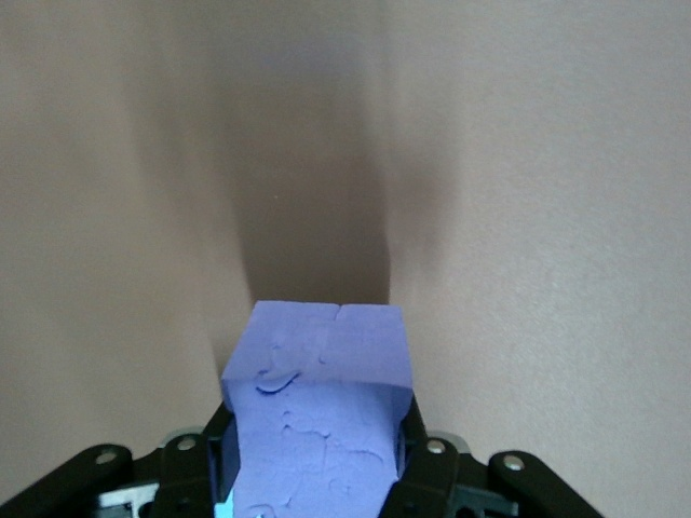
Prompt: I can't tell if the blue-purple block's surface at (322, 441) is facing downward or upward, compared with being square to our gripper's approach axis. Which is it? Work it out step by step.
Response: Normal (right, down, forward): (-0.05, 0.27, -0.96)
Fingers: (0.01, -0.08, 1.00)
Result: Down.

